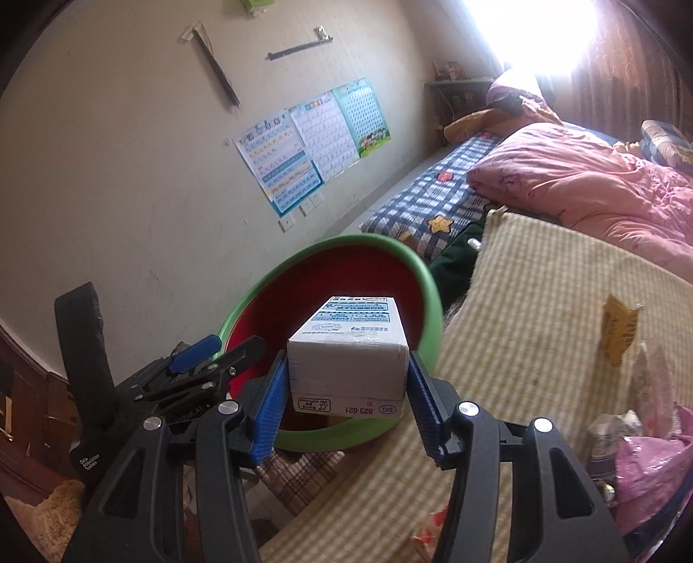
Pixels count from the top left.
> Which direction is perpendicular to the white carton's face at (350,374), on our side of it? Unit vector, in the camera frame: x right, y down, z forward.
[-0.13, 0.06, -0.99]
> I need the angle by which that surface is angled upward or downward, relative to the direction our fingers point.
9 degrees up
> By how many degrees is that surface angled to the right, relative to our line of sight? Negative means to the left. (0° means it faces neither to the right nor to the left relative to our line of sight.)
-8
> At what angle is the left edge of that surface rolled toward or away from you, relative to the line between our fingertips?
8 degrees away
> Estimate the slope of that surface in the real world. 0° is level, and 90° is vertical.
48 degrees
